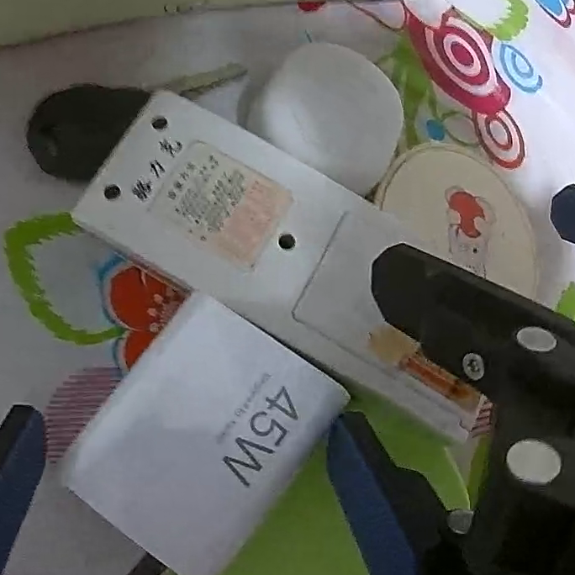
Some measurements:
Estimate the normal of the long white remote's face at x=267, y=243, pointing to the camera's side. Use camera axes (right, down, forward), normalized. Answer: (0.22, -0.20, -0.96)
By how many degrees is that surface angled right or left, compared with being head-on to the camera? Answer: 11° right
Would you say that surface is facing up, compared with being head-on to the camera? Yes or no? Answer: Yes
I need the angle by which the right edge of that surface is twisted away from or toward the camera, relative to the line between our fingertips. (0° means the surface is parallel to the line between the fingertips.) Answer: 0°
